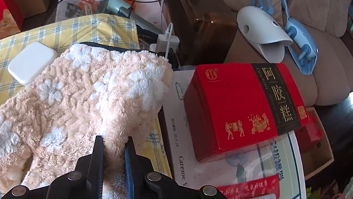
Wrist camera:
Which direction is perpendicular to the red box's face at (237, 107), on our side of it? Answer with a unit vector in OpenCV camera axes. [0.21, -0.47, -0.86]
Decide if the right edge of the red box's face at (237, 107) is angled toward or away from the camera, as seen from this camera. Away.
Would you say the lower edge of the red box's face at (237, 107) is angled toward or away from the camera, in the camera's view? Toward.
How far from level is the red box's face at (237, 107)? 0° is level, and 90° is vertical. 2 degrees.
